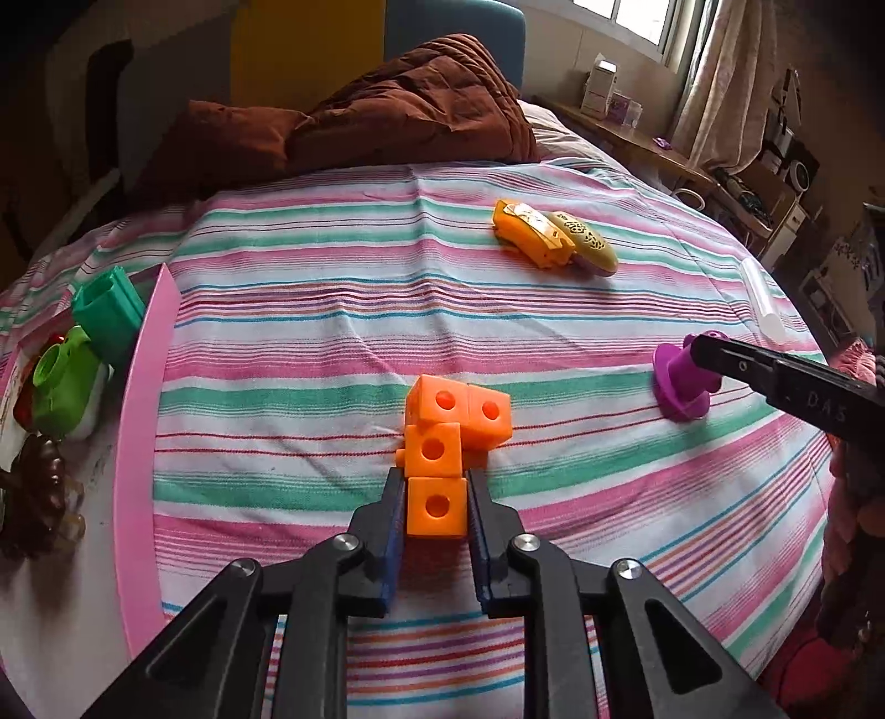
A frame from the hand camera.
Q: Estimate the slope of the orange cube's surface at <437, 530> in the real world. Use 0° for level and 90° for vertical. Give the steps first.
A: Normal (right, down, forward): x=0.11, y=-0.46, z=-0.88
Up: x=0.15, y=-0.62, z=-0.77
Result: 11 degrees
